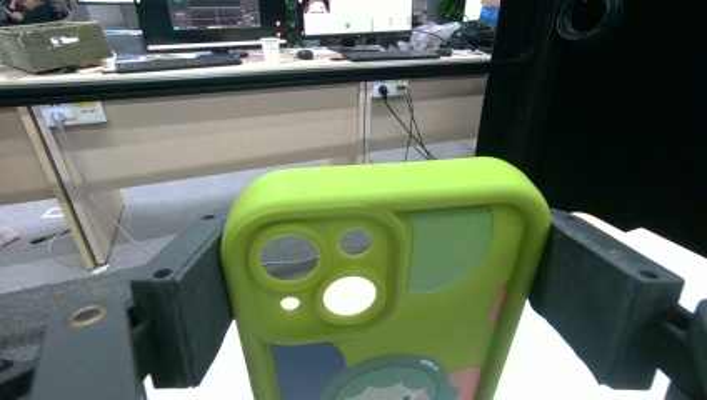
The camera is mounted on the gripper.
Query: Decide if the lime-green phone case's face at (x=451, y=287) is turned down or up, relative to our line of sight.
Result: down
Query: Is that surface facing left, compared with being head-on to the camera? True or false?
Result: false
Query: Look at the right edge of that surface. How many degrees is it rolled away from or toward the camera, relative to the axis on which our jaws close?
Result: away from the camera by 7°
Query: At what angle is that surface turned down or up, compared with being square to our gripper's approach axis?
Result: down by 7°
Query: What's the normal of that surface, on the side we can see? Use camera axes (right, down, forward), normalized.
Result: (0.12, 0.40, -0.91)
